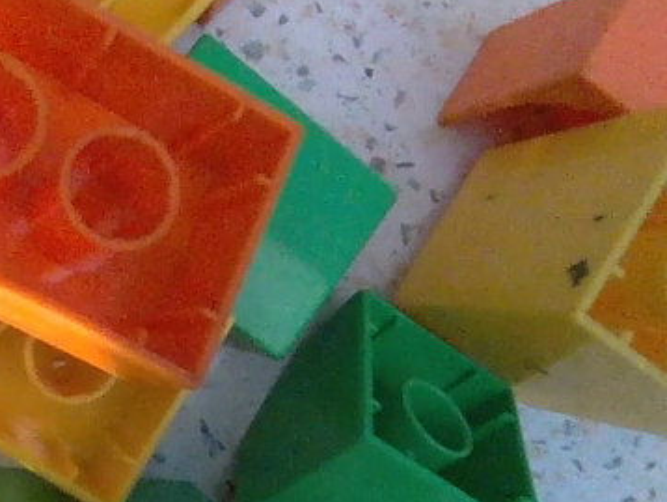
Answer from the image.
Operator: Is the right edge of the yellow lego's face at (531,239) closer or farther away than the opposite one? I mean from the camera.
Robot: closer
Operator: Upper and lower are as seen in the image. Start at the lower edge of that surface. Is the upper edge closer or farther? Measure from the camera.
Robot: farther
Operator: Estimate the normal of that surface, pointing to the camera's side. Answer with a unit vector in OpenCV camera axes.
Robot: (-0.75, -0.55, -0.37)
